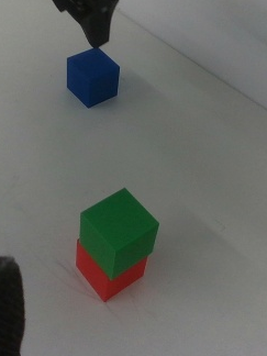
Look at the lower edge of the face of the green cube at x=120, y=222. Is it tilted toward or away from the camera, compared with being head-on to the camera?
toward the camera
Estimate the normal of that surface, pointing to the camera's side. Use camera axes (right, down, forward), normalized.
(0.09, -0.58, -0.81)
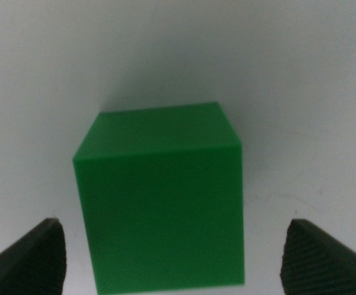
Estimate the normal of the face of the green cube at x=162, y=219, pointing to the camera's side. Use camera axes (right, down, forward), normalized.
(0.06, 0.30, -0.95)
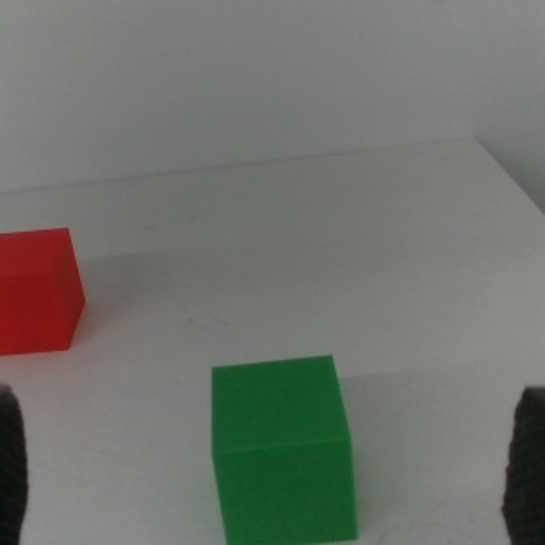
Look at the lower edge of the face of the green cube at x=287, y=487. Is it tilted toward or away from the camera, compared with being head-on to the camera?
away from the camera
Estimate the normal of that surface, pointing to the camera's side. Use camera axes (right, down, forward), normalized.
(0.09, 0.49, -0.86)
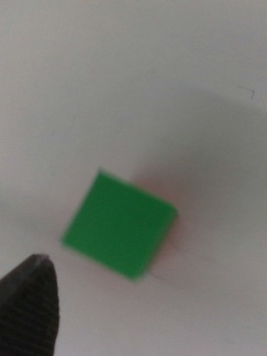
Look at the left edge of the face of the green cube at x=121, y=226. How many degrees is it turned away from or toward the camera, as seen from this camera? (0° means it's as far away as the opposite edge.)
5° away from the camera
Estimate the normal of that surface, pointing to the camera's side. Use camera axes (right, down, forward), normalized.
(-0.06, -0.09, -0.99)
